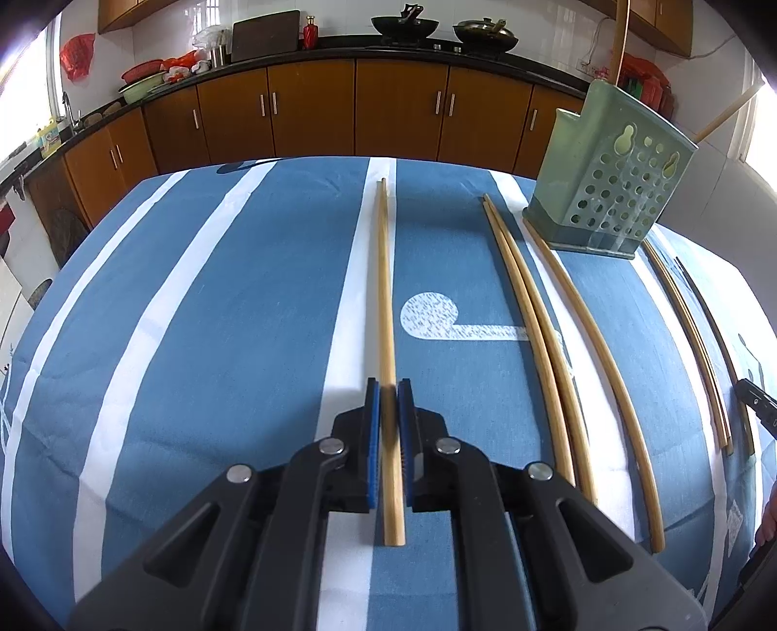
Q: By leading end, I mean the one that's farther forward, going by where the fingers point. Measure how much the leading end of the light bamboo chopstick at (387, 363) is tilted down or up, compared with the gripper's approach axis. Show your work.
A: Ends: upper (380, 178); lower (395, 546)
Axis, lower to upper (right, down, forward): [-0.04, -0.77, 0.64]
Fingers: [-0.01, -0.26, 0.97]
Result: 35 deg up.
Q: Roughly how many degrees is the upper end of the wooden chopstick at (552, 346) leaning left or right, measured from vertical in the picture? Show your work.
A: Ends: upper (486, 193); lower (588, 506)
Result: 18 deg left.
